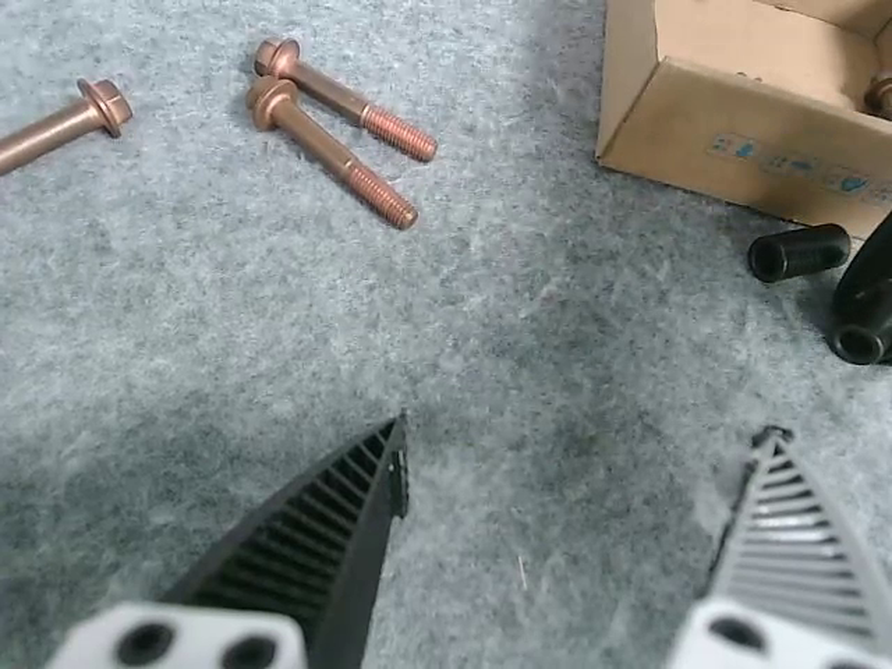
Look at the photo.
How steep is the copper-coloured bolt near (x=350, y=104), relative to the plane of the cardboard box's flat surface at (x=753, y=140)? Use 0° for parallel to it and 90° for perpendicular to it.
17°
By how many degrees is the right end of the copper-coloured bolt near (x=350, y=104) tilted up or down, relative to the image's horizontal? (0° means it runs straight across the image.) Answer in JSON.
{"direction": "down", "degrees": 32}
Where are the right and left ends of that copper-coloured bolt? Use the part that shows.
(x=433, y=156) and (x=259, y=47)
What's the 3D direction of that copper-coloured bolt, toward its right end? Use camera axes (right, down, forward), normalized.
(0.85, 0.53, 0.01)
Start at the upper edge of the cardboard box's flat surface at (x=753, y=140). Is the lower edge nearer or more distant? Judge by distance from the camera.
More distant
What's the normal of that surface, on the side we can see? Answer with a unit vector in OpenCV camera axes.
(-0.18, 0.86, -0.47)
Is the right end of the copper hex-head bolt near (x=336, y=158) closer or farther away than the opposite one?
Closer
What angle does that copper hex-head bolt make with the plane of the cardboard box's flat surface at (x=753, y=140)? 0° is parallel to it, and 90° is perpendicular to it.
29°
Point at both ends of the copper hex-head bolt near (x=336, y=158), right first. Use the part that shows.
(x=412, y=224) and (x=252, y=85)
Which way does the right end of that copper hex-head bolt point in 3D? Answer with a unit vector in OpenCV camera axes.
(0.74, 0.66, -0.11)
